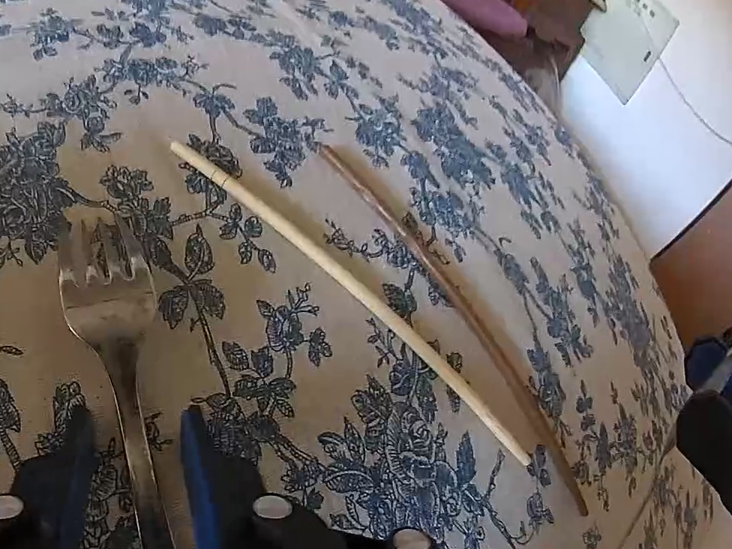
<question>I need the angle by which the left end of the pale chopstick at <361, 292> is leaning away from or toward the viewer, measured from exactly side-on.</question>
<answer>Toward the viewer by 5°</answer>
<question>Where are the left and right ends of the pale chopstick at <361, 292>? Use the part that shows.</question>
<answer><170, 143> and <529, 462></answer>
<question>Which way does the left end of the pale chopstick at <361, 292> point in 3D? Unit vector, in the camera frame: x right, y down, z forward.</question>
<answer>(-0.77, -0.64, -0.04)</answer>
